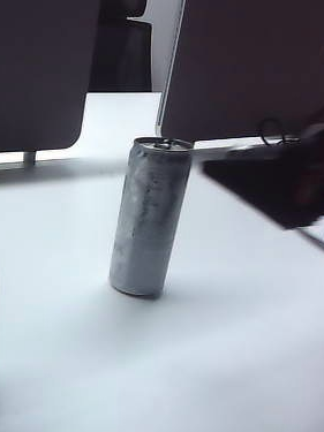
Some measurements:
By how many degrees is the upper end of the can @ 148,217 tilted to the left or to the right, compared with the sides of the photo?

Right by 12 degrees

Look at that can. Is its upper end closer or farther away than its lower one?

Closer

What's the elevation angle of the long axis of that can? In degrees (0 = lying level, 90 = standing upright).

87 degrees

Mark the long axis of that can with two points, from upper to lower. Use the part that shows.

166,138 and 131,293

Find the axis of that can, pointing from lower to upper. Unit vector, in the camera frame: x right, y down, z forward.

[0.19, -0.91, -0.36]

